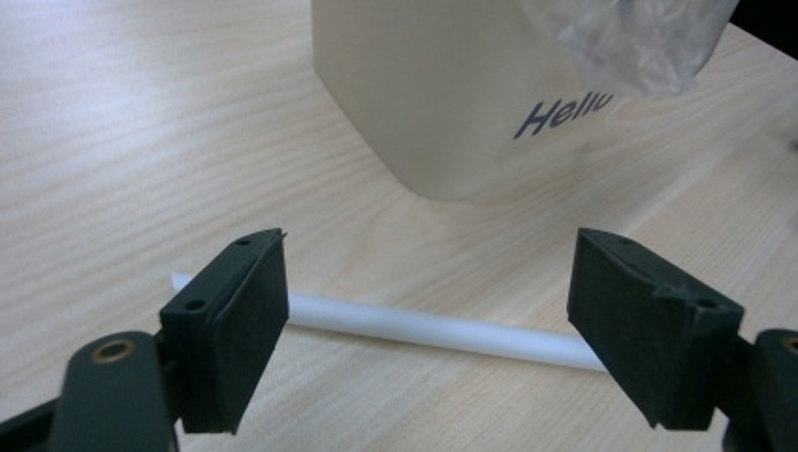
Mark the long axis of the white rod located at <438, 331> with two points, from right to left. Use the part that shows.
<603, 356> and <288, 307>
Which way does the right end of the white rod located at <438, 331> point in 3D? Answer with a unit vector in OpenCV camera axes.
(0.98, 0.17, 0.07)
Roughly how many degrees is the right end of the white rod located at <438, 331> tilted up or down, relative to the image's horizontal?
9 deg down
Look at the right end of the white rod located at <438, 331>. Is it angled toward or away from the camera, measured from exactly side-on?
Away from the camera
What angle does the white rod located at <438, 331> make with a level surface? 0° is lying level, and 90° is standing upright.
1 deg
